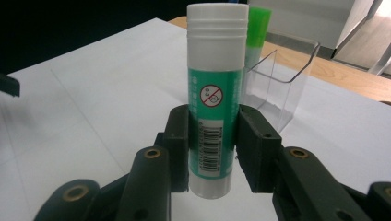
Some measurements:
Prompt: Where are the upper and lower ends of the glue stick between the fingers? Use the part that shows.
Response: <219, 3> and <211, 198>

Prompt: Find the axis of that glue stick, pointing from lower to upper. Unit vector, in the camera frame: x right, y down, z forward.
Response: x=0.00, y=-0.93, z=-0.36

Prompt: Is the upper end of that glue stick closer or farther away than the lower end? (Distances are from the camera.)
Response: Closer

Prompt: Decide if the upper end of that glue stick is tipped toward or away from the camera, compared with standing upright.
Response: Away

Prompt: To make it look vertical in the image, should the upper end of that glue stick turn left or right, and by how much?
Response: Turn it left by 2°

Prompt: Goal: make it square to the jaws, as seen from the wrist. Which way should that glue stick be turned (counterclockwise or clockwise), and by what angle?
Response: 0°

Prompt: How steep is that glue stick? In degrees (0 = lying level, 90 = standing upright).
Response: 66°

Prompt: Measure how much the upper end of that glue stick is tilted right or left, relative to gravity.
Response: Right by 4°

